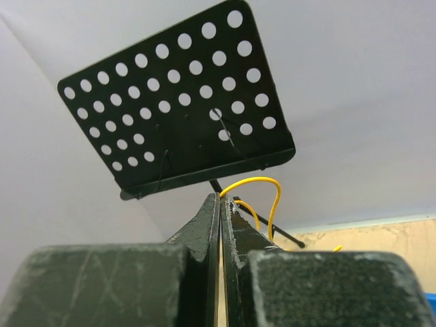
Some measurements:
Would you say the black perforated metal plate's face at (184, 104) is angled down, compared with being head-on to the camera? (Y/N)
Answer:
Y
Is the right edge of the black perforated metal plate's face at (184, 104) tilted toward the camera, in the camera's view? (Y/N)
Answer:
Y
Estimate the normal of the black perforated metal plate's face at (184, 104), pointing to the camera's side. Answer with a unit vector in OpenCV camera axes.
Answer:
(-0.22, 0.51, -0.83)
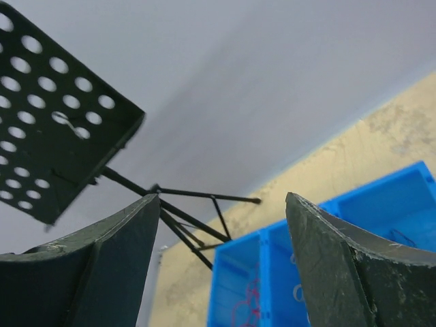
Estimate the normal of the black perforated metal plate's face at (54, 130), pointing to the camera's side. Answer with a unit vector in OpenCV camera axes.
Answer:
(-0.04, 0.56, -0.83)
